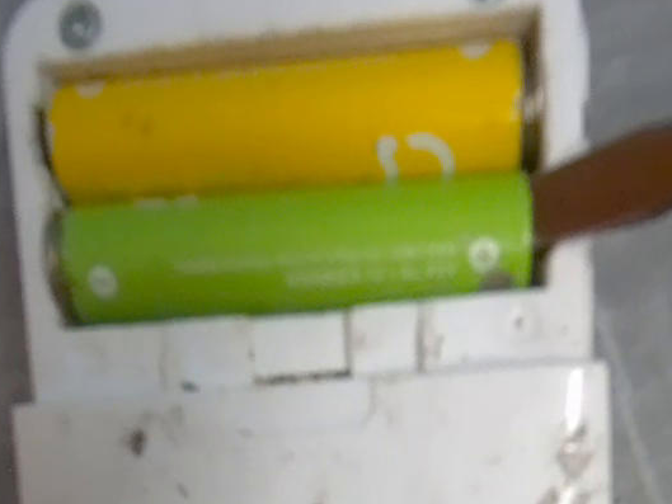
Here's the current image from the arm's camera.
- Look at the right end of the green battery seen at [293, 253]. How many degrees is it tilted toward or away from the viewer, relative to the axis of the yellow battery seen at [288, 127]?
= toward the viewer by 1 degree
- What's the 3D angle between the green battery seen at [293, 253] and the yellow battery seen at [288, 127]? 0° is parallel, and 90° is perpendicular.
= 1 degree
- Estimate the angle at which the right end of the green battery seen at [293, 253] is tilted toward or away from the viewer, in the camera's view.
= toward the viewer by 9 degrees
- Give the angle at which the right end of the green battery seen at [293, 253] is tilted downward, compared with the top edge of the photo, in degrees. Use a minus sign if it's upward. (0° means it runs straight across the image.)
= -5
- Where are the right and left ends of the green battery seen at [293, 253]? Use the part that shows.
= [530, 232] and [51, 274]
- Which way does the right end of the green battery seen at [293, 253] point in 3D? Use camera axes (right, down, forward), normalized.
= x=0.99, y=-0.08, z=-0.11
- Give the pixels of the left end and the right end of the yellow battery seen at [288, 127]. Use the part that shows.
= [48, 151] and [524, 104]
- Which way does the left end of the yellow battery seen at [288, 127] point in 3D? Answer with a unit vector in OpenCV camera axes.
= x=-0.99, y=0.08, z=0.09
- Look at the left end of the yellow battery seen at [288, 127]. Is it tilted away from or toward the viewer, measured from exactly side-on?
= away from the viewer
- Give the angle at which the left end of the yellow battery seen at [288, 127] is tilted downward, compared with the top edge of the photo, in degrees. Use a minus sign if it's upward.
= 6
